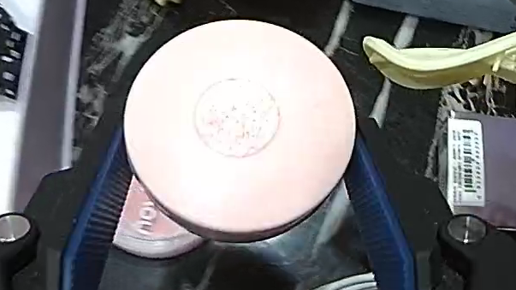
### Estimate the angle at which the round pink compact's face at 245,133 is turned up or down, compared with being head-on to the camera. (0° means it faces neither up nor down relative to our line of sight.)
18° up

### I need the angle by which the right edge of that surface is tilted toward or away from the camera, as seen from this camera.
2° away from the camera

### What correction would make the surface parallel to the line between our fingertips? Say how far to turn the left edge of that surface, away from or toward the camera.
0°

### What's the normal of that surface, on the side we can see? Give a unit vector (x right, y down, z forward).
[0.06, -0.29, -0.95]

